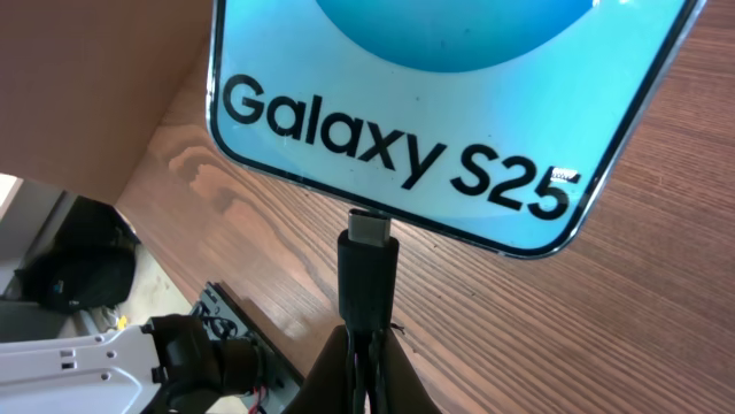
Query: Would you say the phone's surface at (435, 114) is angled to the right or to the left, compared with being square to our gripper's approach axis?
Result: left
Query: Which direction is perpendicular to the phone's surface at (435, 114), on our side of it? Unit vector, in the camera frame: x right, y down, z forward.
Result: x=-0.22, y=0.28, z=-0.93
